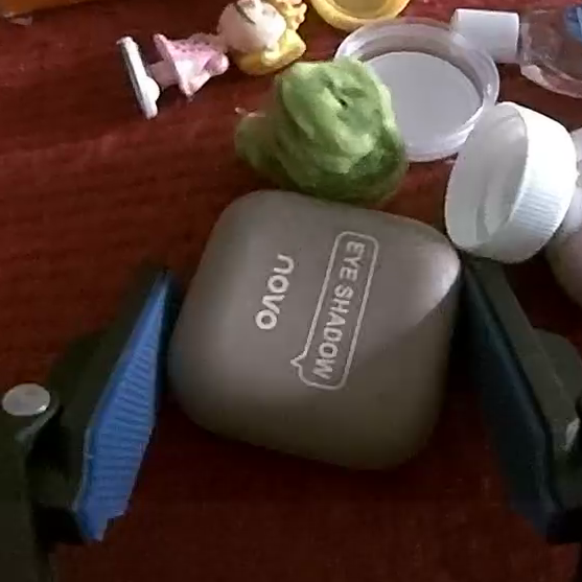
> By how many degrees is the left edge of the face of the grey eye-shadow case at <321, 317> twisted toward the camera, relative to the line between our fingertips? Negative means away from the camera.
1
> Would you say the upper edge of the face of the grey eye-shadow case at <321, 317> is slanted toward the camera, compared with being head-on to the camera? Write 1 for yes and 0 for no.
0
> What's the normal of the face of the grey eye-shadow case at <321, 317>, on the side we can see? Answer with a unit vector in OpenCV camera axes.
(0.00, -0.39, -0.92)
